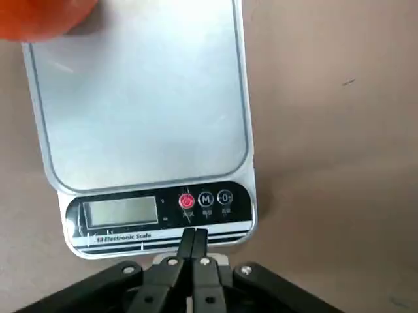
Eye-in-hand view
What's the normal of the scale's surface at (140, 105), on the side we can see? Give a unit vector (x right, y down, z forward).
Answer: (0.04, 0.07, -1.00)
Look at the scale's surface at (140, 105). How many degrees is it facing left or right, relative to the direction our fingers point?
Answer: 3° right
